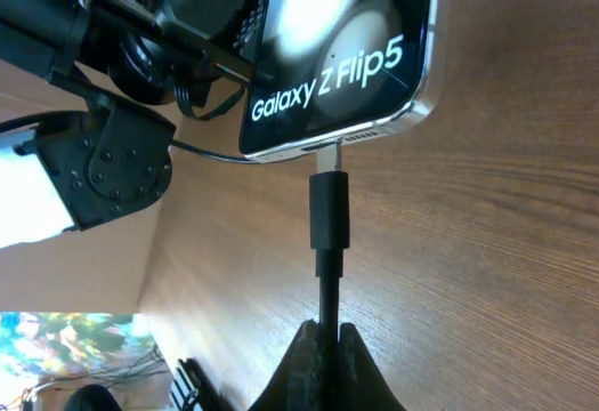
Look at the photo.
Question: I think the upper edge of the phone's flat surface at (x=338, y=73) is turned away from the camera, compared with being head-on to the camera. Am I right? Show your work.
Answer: Normal (right, down, forward): [-0.75, -0.16, -0.64]
Result: Yes.

